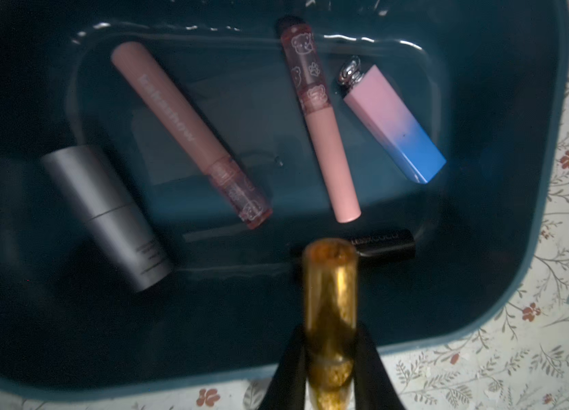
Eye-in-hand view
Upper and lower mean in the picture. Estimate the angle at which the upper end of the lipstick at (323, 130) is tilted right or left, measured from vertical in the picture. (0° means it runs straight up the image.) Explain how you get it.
Ends: upper (291, 14); lower (349, 222)
Result: 16 deg left
